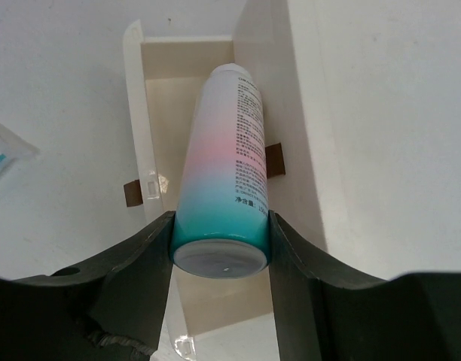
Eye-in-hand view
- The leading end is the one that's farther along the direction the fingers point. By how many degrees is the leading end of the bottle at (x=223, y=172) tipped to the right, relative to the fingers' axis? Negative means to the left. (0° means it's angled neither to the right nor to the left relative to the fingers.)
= 1
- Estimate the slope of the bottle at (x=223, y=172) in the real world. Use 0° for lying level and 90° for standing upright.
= 30 deg.
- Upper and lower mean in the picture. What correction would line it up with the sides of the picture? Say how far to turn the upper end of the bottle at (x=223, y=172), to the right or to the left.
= Turn it 3 deg left.
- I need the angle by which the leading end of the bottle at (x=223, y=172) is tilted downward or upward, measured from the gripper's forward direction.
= 3 deg up.
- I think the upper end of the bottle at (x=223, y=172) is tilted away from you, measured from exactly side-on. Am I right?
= Yes.
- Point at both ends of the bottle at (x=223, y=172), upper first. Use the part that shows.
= (x=229, y=63) and (x=217, y=278)
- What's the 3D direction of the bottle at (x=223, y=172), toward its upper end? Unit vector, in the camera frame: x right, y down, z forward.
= [0.03, -0.80, 0.60]
